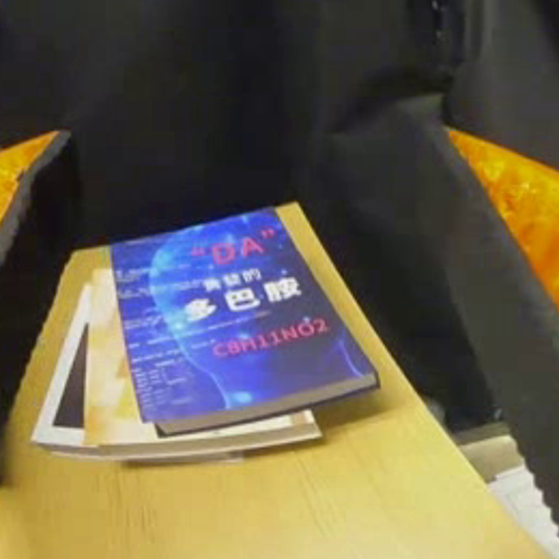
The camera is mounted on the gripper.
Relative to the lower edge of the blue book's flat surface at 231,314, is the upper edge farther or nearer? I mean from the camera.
Farther.
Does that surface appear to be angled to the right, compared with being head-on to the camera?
No.
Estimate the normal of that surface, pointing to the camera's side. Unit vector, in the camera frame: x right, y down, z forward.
(-0.24, -0.65, -0.72)
